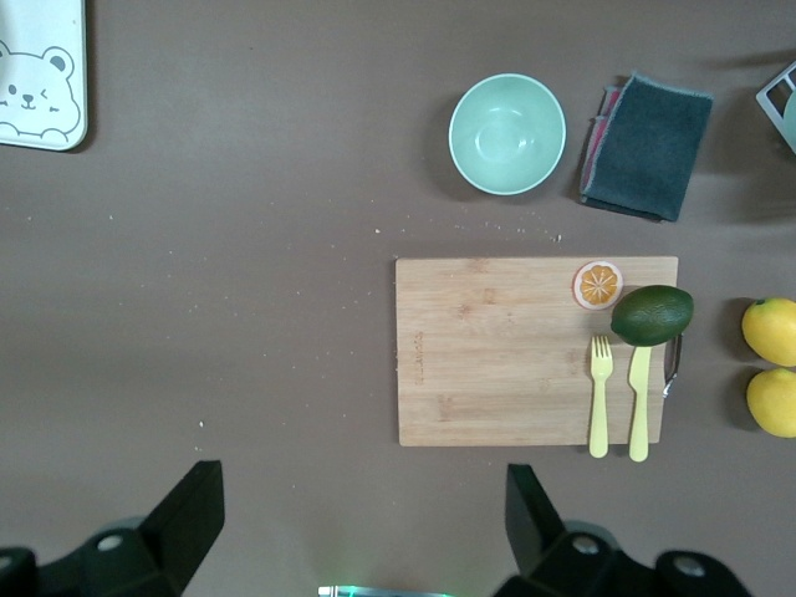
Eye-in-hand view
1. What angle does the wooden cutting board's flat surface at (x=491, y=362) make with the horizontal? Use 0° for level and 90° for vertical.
1°
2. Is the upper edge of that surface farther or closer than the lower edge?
closer
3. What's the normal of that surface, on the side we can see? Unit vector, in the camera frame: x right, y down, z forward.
x=-0.04, y=0.21, z=-0.98
